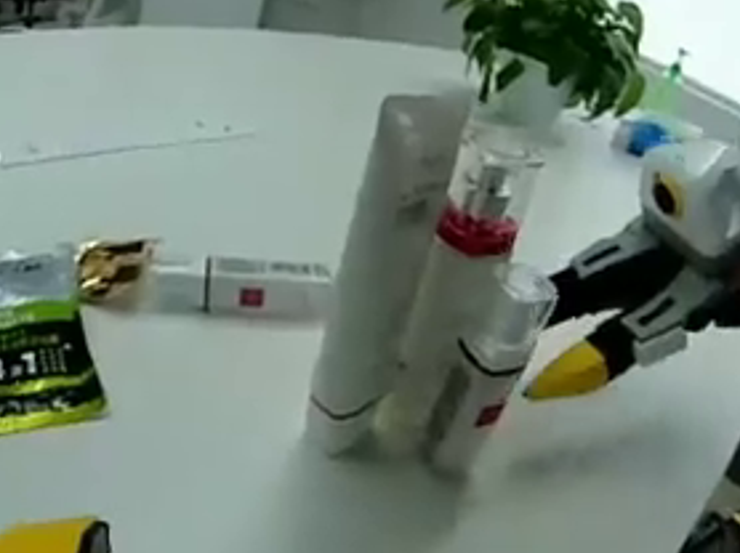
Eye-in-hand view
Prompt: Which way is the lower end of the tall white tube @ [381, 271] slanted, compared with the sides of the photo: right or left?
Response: left

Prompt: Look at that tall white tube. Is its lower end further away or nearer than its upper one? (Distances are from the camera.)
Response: further away

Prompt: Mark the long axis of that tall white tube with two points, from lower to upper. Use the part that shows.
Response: [332, 454] and [433, 89]

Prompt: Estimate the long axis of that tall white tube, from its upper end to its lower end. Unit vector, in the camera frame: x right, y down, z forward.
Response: [-0.22, 0.82, 0.53]

